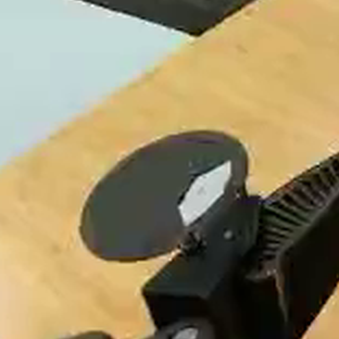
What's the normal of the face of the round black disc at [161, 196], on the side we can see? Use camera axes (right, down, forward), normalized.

x=-0.44, y=-0.58, z=-0.68

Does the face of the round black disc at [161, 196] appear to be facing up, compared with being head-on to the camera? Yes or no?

yes

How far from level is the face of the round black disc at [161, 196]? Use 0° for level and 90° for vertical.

1°

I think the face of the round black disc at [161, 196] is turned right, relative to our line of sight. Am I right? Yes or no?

no

